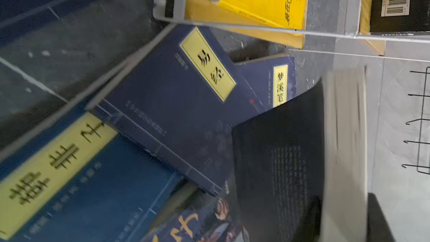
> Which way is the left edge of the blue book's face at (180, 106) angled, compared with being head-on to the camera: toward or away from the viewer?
toward
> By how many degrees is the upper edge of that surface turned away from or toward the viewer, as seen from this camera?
8 degrees toward
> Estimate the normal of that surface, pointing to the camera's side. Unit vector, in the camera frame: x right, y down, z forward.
[0.74, 0.13, -0.66]
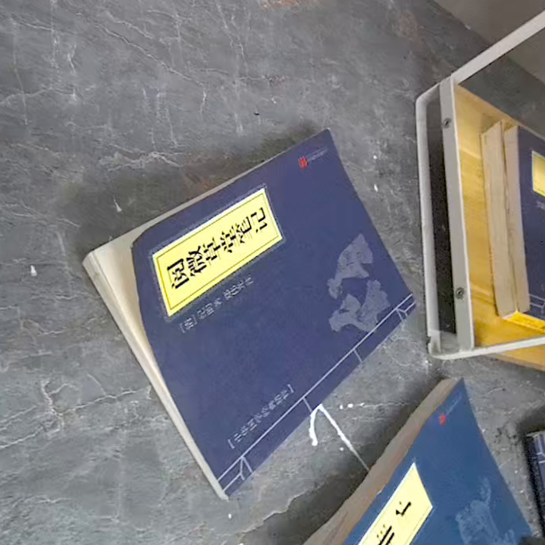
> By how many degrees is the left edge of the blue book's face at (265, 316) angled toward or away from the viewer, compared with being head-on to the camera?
38 degrees toward
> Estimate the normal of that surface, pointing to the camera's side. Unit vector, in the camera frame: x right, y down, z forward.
[0.62, -0.19, -0.76]
